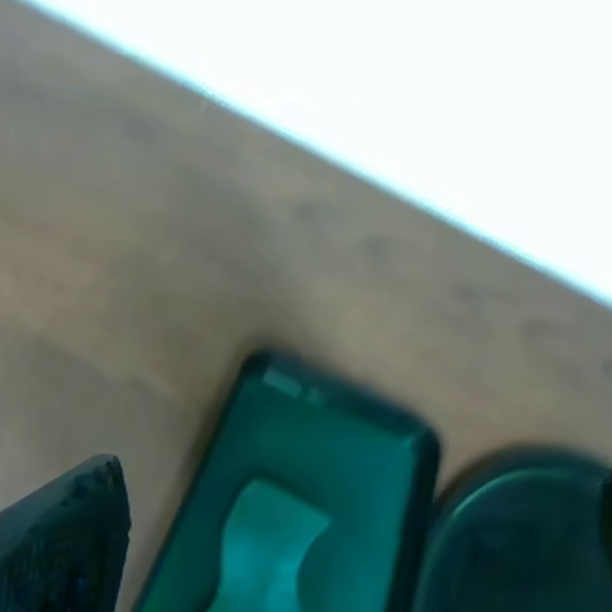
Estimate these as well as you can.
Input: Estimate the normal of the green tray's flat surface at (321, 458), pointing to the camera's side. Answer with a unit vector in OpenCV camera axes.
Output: (0.31, -0.48, -0.82)
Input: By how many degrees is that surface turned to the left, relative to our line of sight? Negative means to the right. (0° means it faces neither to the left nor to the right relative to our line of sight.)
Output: -20
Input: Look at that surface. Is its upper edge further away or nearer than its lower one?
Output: Further away.
